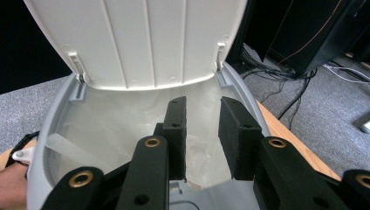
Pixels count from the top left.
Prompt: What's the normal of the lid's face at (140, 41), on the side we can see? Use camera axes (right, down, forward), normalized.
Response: [0.17, 0.78, -0.60]

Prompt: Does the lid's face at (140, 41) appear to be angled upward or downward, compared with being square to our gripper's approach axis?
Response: down

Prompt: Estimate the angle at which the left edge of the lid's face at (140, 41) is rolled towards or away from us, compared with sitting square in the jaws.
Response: towards by 10 degrees

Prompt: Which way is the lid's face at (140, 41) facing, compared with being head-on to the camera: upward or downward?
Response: down

